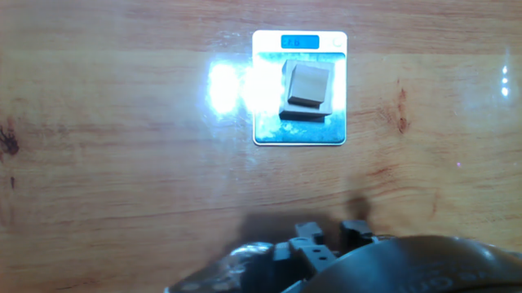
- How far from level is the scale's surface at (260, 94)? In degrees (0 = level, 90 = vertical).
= 2°
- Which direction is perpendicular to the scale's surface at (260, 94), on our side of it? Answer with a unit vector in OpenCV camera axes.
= (0.01, 0.00, -1.00)
